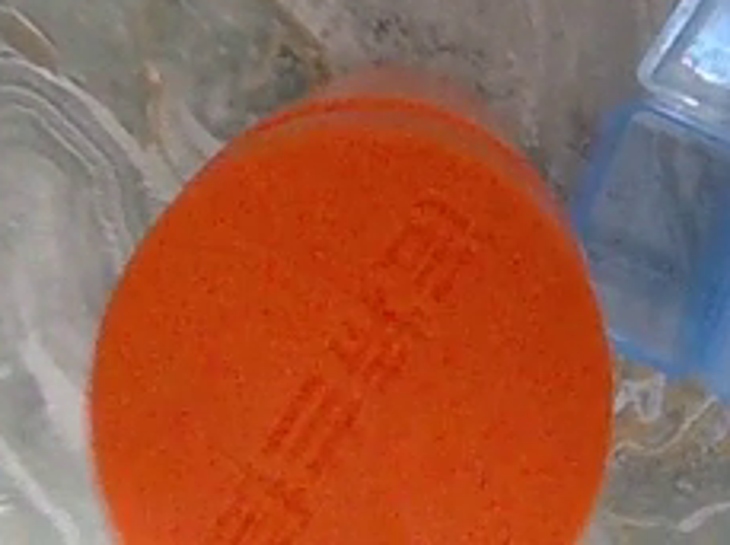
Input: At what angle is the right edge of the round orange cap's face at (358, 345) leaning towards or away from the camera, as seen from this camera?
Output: towards the camera by 3°
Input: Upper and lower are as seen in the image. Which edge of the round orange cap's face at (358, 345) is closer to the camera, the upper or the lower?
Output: the upper edge
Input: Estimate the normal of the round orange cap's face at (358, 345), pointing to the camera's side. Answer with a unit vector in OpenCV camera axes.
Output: x=-0.05, y=0.16, z=-0.99
